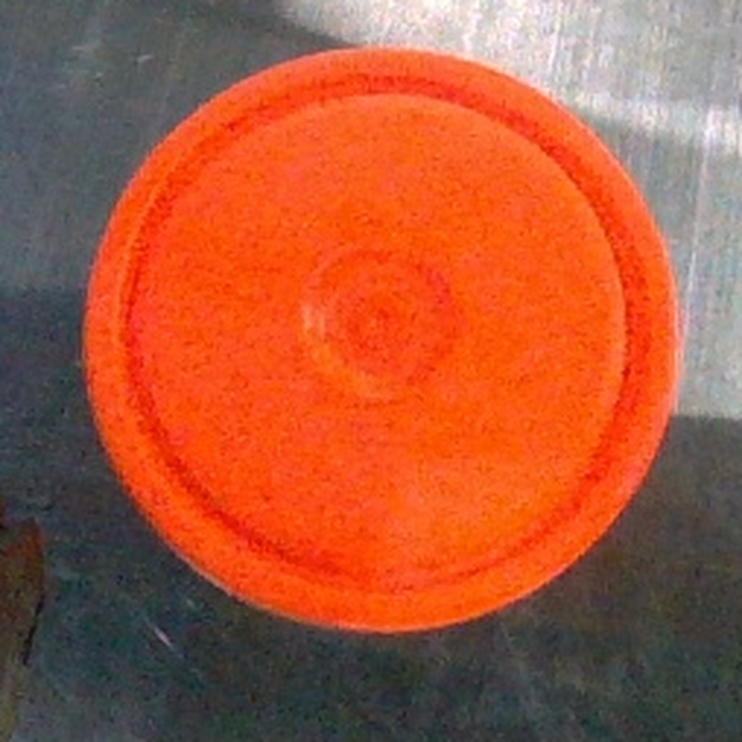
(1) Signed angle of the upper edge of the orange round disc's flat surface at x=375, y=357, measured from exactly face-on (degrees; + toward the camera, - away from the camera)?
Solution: 2
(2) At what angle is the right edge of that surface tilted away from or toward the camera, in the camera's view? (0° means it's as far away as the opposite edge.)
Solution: 3° toward the camera
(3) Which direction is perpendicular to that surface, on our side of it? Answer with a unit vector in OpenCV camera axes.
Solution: x=-0.06, y=0.05, z=-1.00
